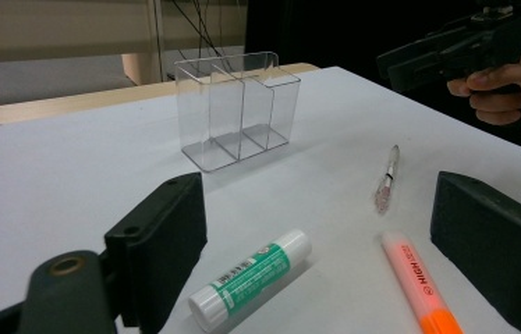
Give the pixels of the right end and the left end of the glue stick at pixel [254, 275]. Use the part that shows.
[307, 237] and [195, 317]
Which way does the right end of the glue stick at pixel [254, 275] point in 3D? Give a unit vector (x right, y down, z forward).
(0.76, -0.34, 0.55)
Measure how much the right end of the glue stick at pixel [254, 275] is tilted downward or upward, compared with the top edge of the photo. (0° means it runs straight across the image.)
36 degrees up
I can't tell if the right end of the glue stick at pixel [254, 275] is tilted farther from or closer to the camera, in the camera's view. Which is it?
farther
